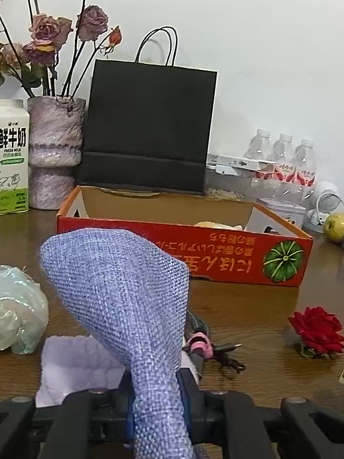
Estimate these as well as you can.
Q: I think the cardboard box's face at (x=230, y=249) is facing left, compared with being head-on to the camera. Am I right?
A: No
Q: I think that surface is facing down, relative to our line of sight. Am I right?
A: Yes
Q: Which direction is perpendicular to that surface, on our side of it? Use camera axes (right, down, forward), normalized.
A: x=0.14, y=0.31, z=-0.94
